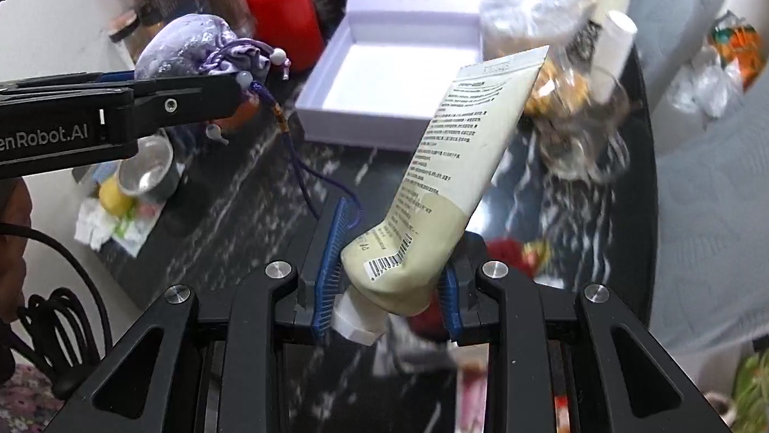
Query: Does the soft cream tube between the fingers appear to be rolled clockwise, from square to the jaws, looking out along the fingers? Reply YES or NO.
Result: YES
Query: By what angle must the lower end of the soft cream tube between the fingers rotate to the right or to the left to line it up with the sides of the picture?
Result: Turn it 29° right
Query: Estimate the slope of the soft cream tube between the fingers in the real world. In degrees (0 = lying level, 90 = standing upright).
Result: 20°
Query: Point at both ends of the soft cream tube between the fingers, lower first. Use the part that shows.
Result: (x=347, y=337) and (x=517, y=32)
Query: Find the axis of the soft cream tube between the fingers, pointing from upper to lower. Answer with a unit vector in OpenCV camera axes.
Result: [-0.50, 0.86, 0.03]
